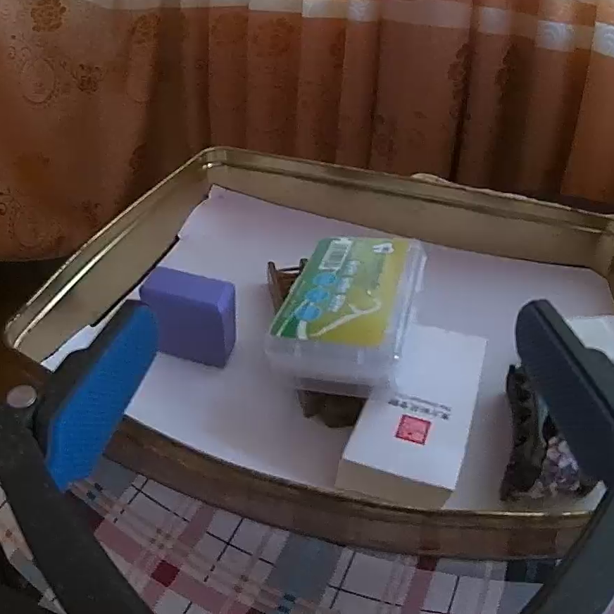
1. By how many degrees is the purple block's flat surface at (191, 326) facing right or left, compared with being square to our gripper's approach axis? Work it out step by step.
Normal (right, down, forward): [-0.15, 0.63, -0.76]
Fingers: [0.05, -0.53, 0.85]
Result: left by 6 deg
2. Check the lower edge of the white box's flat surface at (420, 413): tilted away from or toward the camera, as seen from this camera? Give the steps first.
Normal (right, down, forward): [0.03, -0.71, -0.70]
Result: toward the camera
